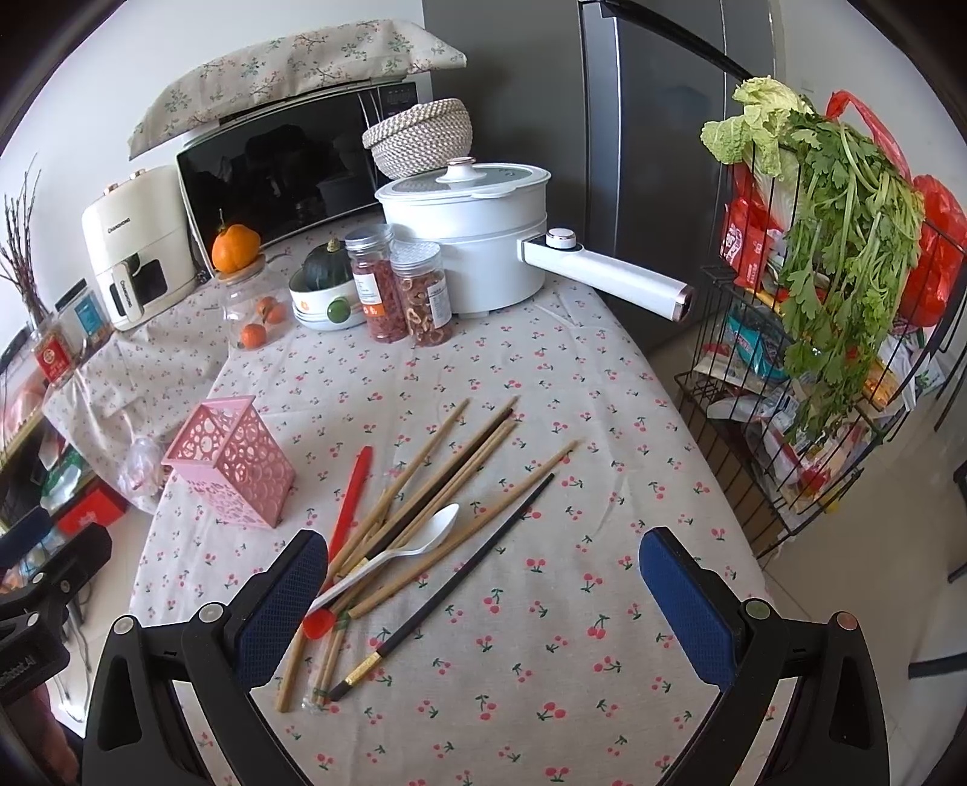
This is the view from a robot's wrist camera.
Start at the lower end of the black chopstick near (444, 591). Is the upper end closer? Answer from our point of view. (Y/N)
N
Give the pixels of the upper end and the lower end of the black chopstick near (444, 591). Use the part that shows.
(553, 473) and (329, 699)
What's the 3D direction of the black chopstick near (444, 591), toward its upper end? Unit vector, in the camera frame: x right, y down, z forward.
[0.65, -0.53, 0.54]
